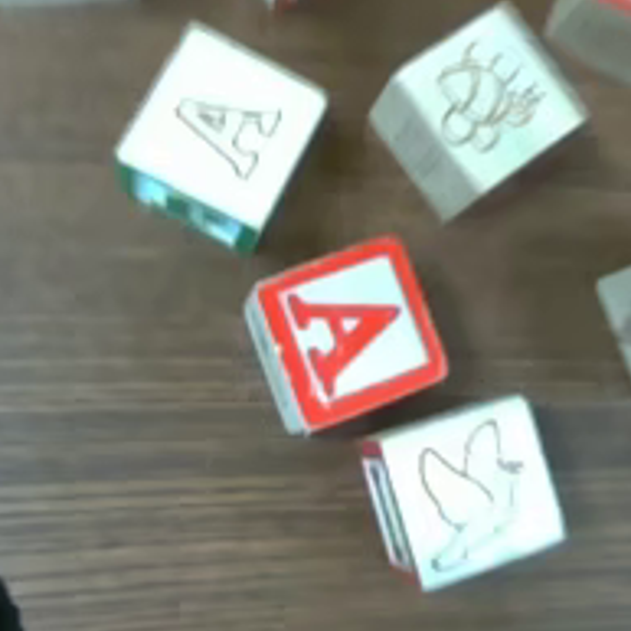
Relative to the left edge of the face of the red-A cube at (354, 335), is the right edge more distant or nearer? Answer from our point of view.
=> more distant
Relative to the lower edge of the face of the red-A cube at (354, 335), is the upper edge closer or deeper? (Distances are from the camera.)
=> deeper
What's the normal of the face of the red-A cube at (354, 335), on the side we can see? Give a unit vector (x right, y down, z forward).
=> [0.13, -0.16, -0.98]
